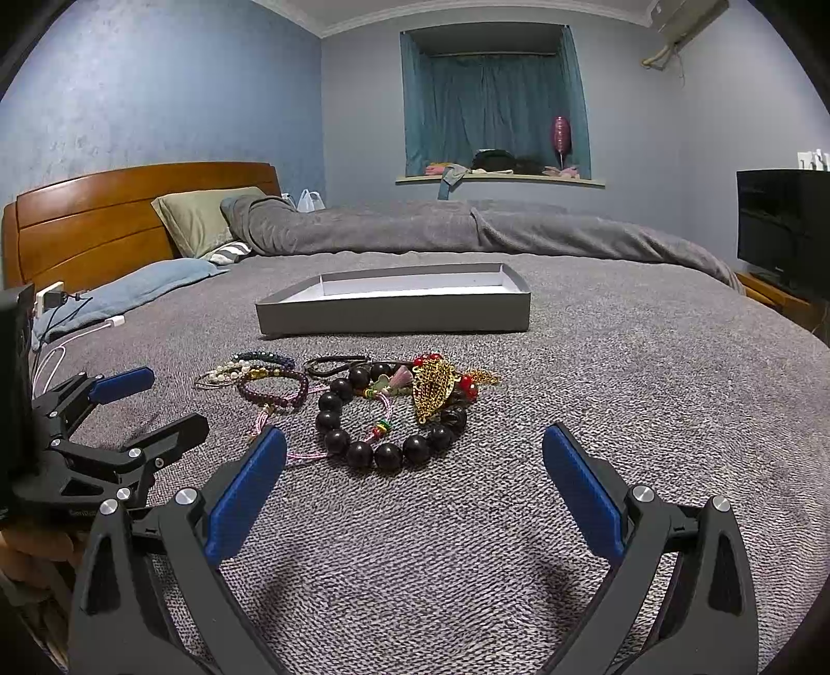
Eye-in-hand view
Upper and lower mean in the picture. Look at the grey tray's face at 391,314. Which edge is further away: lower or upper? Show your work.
Normal (right, down, forward): x=-0.13, y=0.37, z=-0.92
Result: Lower.

